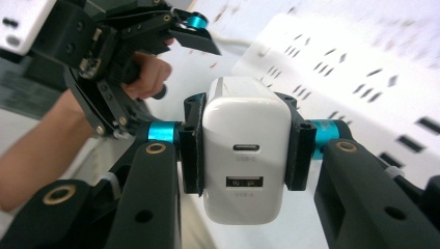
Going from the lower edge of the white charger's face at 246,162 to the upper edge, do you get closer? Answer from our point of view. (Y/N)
Y

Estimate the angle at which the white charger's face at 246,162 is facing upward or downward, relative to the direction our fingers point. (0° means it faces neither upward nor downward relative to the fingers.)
1 degree down

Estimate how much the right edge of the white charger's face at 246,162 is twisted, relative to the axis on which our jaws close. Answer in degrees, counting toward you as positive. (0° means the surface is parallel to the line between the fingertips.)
3

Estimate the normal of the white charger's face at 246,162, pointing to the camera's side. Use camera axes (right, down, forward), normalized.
[-0.05, 0.32, -0.95]

